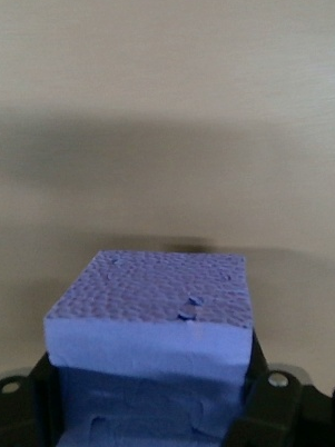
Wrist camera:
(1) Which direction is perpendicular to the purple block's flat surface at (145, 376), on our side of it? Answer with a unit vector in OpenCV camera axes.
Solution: [-0.12, 0.25, -0.96]
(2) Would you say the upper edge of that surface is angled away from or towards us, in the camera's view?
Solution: towards
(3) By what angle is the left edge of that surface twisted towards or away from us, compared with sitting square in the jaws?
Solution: away by 5°
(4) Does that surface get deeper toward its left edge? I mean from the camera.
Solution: yep
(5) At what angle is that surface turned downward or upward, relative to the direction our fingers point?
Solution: down by 2°
